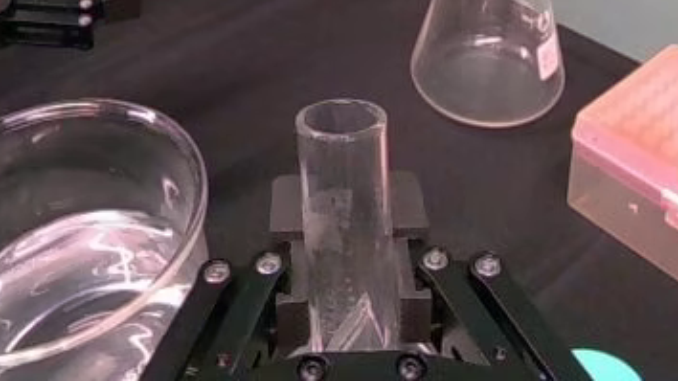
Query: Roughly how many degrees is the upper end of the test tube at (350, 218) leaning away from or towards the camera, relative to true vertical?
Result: away by 29 degrees
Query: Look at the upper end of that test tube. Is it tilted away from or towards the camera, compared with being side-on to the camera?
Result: towards
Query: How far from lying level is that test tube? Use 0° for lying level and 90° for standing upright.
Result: 61 degrees
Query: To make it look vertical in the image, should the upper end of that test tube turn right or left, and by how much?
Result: turn it right by 2 degrees
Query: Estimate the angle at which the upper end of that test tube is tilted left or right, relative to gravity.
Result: left by 1 degree
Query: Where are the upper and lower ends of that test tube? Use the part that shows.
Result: (347, 99) and (354, 350)
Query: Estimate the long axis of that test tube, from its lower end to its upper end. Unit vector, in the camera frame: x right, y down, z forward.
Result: x=-0.02, y=-0.96, z=-0.29
